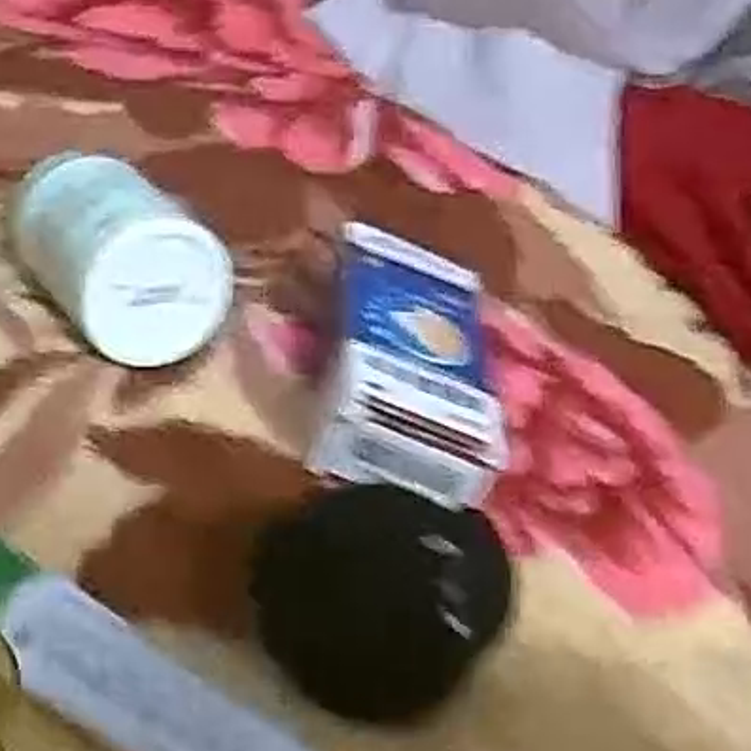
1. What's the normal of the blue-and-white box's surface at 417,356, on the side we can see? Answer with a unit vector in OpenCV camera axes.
x=0.40, y=-0.77, z=-0.51
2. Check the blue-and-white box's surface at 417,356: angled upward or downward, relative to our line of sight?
Up.
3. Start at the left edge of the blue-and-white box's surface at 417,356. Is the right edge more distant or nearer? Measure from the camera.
More distant.
